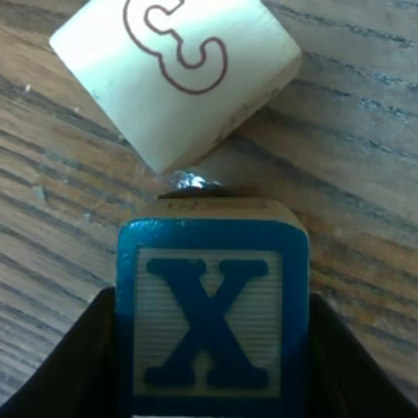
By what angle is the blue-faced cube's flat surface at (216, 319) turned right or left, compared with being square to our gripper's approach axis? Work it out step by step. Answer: Normal (right, down, forward): (-0.01, 0.08, -1.00)
Fingers: (0.04, -0.55, 0.84)
Result: 2° right
